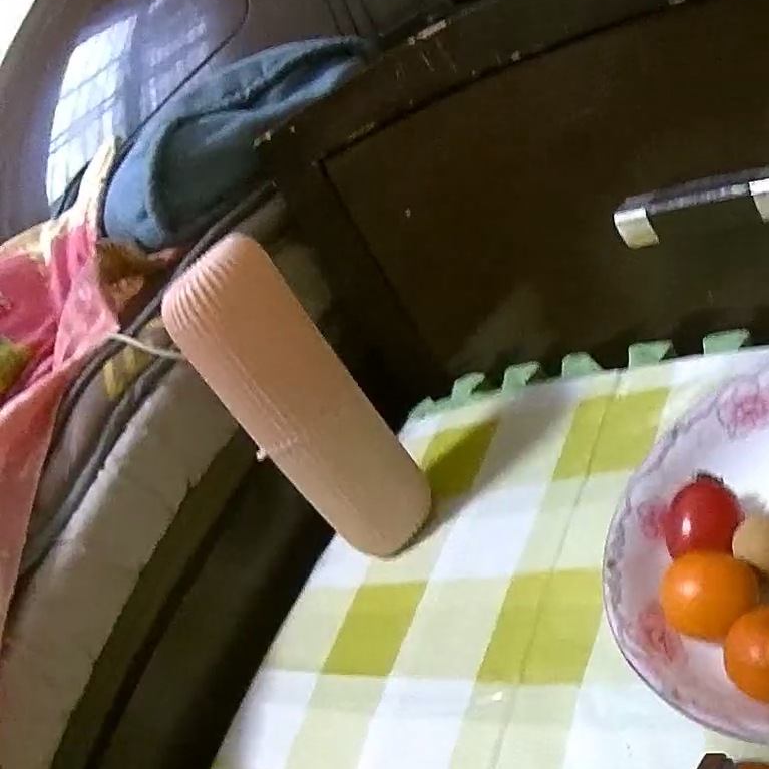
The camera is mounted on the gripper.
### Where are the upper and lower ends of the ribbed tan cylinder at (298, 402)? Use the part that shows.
(194, 262) and (412, 538)

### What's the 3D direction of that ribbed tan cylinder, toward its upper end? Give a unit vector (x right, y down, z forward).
(-0.56, -0.73, -0.39)

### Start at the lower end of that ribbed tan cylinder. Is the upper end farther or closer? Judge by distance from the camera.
closer

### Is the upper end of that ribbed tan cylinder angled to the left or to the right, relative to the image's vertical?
left

